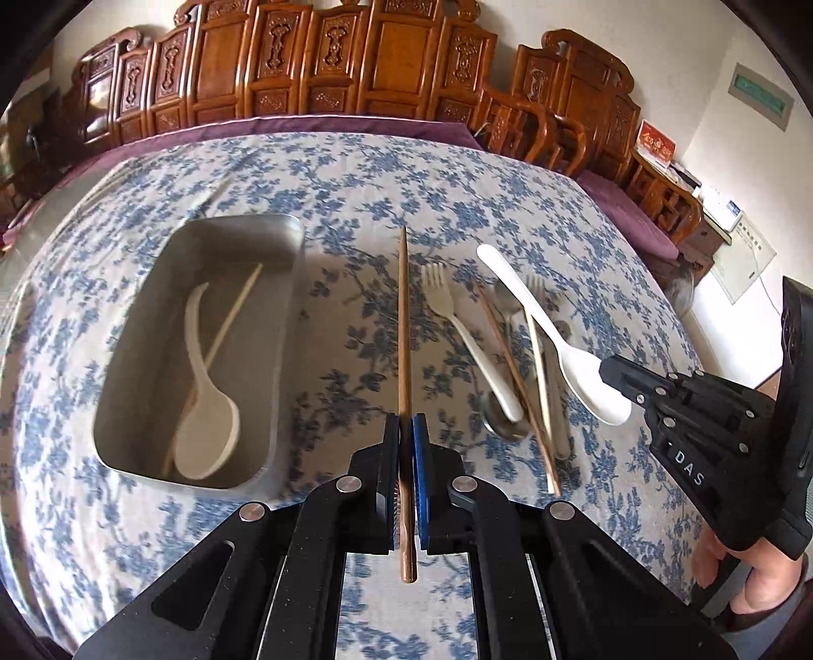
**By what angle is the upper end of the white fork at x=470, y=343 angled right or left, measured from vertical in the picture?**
34° left

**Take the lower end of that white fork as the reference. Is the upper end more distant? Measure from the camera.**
yes

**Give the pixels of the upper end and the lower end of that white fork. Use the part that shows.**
x=418, y=268 and x=519, y=420

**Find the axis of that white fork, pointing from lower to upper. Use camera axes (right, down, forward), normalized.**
(-0.42, -0.74, 0.53)

